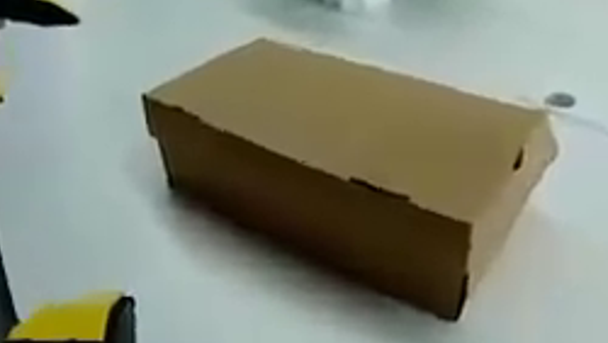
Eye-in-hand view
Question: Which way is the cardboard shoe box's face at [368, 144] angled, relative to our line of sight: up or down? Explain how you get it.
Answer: Normal (right, down, forward): (-0.08, -0.81, -0.58)
Result: Up

